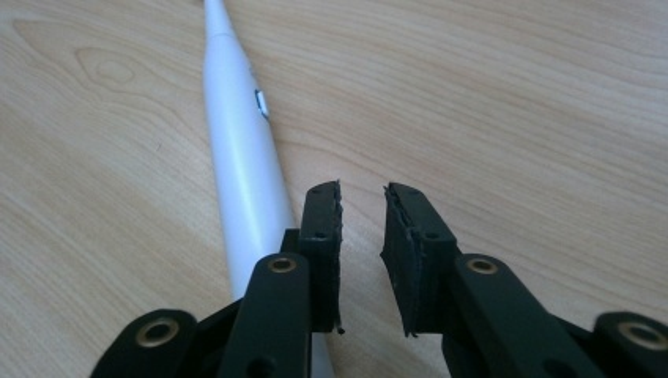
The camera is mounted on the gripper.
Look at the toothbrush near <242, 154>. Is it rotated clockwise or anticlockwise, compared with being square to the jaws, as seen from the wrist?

anticlockwise

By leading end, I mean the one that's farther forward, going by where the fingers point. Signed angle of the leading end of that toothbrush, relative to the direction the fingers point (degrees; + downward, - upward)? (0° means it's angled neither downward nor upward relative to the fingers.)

-49

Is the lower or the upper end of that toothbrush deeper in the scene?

upper

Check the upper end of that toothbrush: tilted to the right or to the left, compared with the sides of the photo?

left

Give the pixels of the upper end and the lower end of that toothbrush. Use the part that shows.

<216, 0> and <266, 292>

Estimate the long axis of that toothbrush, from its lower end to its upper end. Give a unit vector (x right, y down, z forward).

x=-0.25, y=-0.89, z=0.38

